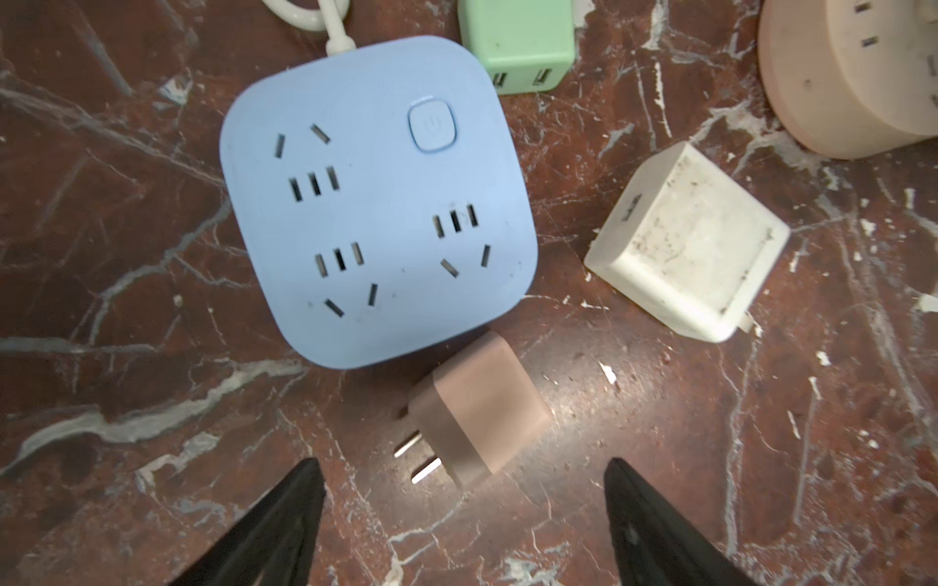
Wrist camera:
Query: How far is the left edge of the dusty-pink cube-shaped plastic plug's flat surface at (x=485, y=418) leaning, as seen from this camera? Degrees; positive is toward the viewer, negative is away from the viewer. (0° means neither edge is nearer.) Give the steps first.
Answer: Normal (right, down, forward): x=0.12, y=0.05, z=-0.99
Result: 10
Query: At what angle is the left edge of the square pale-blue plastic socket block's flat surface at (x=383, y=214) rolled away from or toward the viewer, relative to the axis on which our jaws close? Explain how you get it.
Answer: Normal (right, down, forward): x=0.11, y=0.06, z=-0.99
Line between the fingertips: x=1.00, y=0.00, z=0.02
Result: Toward by 5°.
